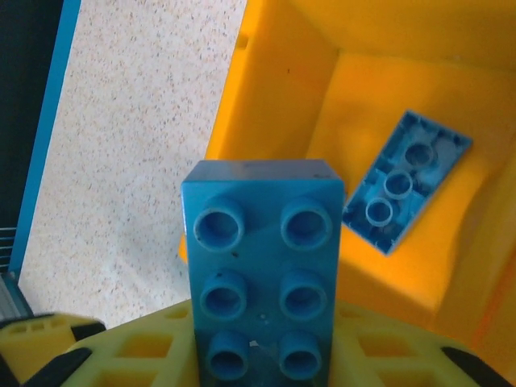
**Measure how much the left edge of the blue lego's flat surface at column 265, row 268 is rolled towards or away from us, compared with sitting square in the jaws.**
1° away

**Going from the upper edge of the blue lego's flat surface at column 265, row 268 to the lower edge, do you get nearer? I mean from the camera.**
no

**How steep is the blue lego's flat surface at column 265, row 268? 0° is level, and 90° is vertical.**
38°

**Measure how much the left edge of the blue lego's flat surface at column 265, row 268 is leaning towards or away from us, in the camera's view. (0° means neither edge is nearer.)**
0°

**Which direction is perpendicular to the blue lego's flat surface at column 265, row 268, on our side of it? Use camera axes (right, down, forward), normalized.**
[-0.02, 0.25, -0.97]

